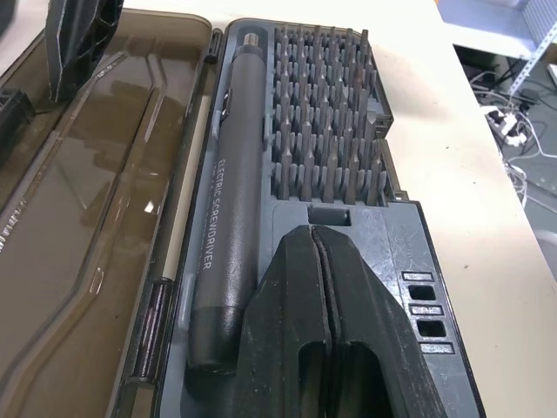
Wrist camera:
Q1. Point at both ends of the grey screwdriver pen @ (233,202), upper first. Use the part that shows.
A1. (253,33) and (215,371)

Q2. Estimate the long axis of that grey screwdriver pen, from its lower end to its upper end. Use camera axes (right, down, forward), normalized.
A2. [0.01, -0.80, 0.60]

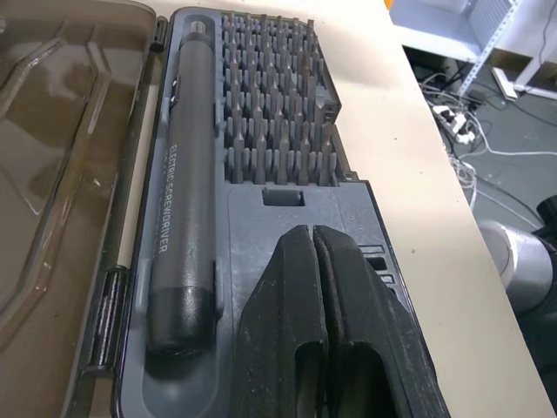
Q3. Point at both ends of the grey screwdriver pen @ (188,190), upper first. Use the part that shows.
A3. (201,22) and (176,353)

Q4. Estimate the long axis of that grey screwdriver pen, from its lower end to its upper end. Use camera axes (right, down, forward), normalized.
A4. [-0.09, -0.81, 0.58]

